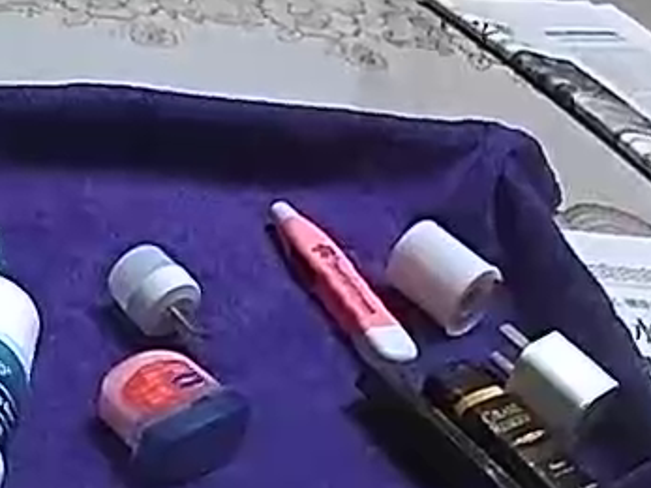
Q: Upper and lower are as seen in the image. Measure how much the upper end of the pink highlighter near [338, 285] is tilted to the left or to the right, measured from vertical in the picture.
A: To the left by 38 degrees
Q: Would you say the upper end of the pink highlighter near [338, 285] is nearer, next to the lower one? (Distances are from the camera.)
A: No
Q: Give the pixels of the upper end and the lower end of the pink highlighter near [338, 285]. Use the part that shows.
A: [271, 202] and [403, 369]
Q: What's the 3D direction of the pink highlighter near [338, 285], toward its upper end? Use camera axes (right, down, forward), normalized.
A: x=-0.48, y=-0.57, z=0.67
